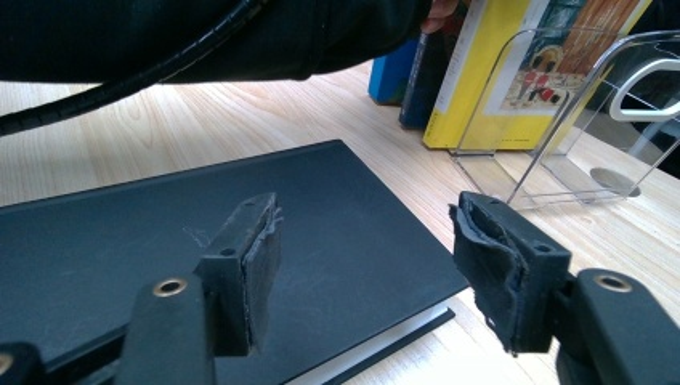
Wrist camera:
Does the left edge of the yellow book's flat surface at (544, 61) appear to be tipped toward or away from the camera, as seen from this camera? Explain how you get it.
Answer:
Normal (right, down, forward): (0.19, 0.67, -0.72)
Result: Toward the camera
